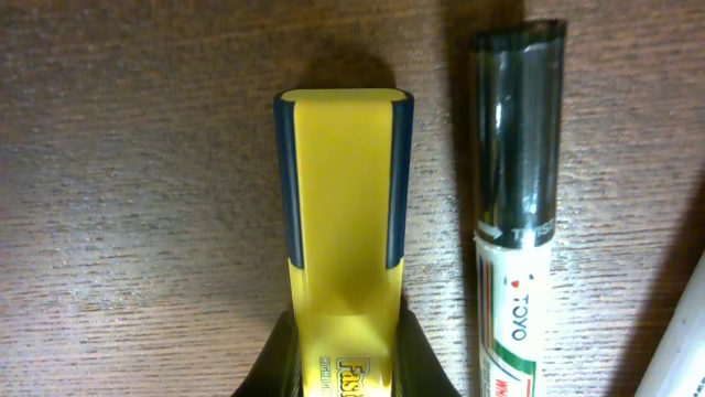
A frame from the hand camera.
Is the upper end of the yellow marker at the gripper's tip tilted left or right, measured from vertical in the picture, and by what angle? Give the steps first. Ends: upper x=338, y=89; lower x=352, y=396
Result: left by 3°
